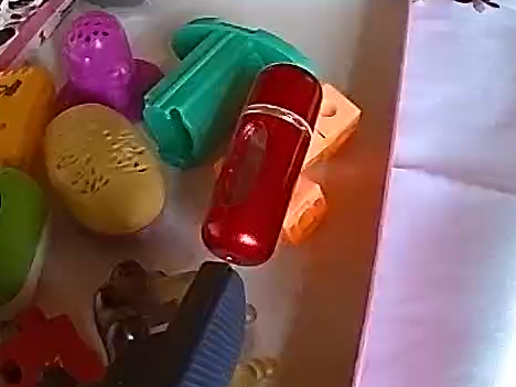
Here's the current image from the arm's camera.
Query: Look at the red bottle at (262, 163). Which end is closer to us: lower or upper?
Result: the lower end
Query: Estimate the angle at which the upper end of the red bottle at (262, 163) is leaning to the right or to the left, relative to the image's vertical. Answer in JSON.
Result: {"direction": "right", "degrees": 17}
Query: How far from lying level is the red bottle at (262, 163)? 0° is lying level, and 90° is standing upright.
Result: 19°
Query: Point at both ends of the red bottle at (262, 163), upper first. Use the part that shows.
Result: (293, 63) and (232, 264)
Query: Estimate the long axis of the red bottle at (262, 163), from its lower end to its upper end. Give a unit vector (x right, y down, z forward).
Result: x=0.27, y=-0.90, z=0.36
